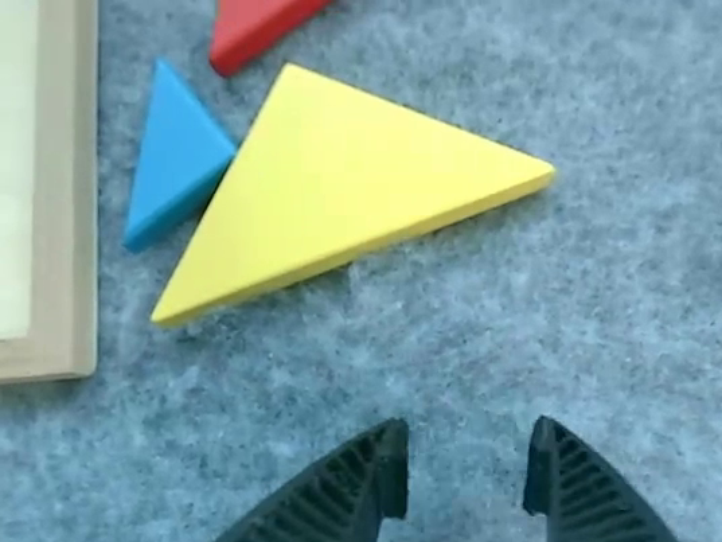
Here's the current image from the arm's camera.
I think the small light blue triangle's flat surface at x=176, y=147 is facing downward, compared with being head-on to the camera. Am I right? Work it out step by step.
Normal (right, down, forward): x=-0.21, y=-0.26, z=-0.94
Result: nope
